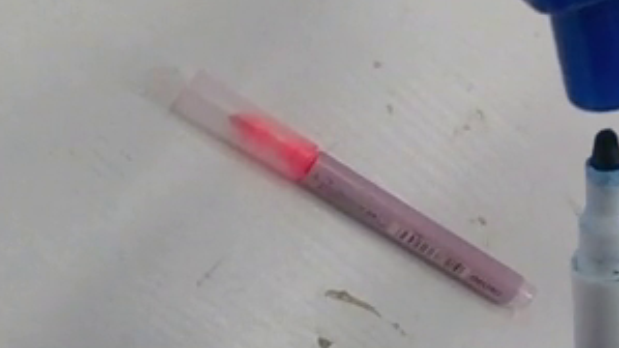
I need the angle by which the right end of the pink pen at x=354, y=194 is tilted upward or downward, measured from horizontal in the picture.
32 degrees down
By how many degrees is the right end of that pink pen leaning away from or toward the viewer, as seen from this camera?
6 degrees away
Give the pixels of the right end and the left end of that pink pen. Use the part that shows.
x=529, y=302 and x=157, y=73
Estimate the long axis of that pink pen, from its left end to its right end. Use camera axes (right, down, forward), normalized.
[0.84, 0.53, 0.05]
